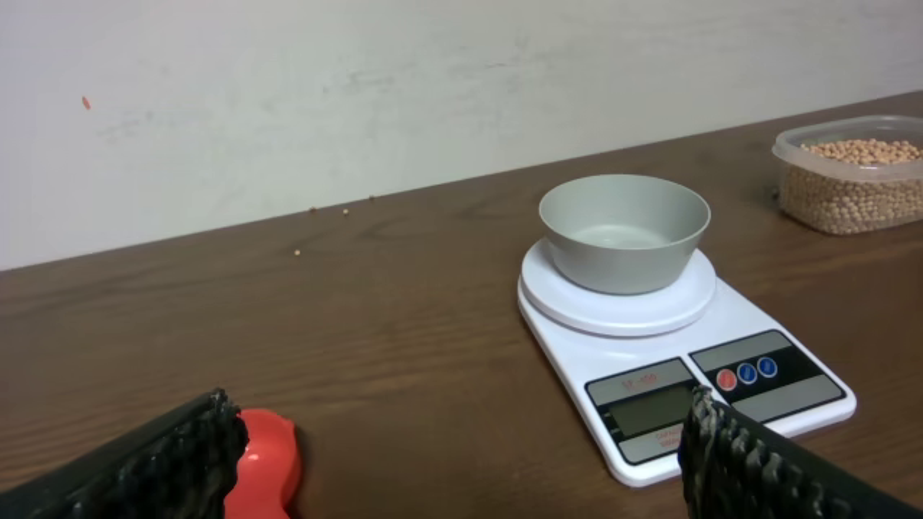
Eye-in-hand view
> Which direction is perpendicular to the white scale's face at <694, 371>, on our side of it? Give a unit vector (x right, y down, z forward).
[-0.08, -0.78, -0.62]
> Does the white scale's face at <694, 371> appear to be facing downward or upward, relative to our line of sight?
Up
